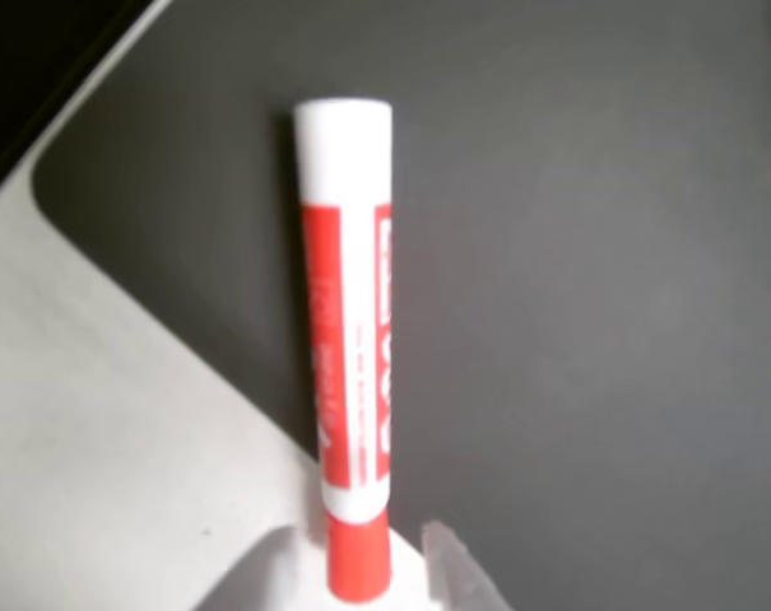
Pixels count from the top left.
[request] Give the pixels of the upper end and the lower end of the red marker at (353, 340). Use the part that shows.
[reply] (345, 98) and (361, 601)
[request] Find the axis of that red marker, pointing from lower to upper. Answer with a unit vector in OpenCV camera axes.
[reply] (-0.01, -0.95, -0.30)
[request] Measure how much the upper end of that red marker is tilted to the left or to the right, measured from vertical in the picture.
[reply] 2° left
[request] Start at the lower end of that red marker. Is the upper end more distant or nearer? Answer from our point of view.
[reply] nearer
